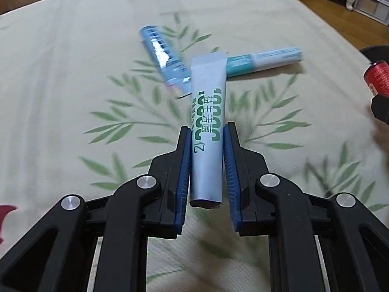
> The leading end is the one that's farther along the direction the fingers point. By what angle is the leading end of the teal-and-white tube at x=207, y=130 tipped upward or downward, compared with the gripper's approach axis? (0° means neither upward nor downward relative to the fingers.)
Up by 34°
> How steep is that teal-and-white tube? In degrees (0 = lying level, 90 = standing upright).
5°
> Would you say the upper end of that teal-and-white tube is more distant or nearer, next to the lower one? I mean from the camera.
More distant
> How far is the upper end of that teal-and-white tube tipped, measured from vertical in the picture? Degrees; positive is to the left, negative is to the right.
-2
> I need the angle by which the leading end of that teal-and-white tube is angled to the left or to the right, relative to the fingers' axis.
Right by 3°
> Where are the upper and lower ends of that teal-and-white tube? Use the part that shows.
x=210, y=52 and x=204, y=208
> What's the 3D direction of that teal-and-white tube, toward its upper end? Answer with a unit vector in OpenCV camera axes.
[0.06, -0.91, 0.41]
